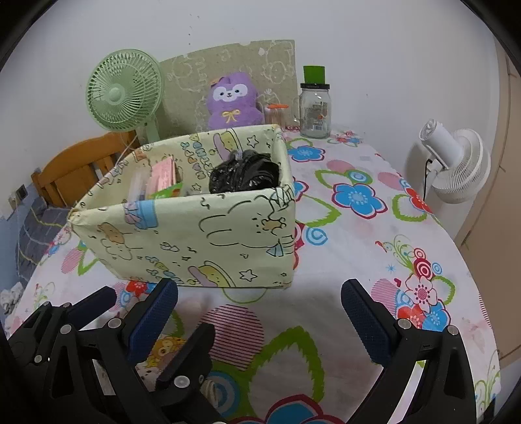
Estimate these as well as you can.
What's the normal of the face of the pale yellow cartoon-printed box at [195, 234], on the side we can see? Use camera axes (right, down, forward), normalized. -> x=-0.01, y=0.63, z=-0.78
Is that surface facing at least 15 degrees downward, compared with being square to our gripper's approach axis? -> Yes
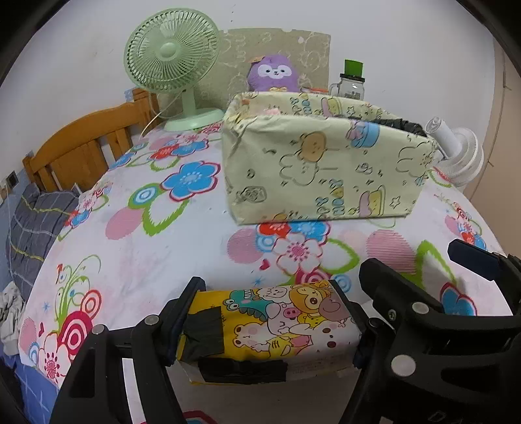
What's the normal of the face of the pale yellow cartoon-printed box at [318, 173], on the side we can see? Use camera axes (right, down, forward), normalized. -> x=0.08, y=0.66, z=-0.74
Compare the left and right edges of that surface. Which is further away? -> Right
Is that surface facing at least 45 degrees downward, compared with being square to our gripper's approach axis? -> No
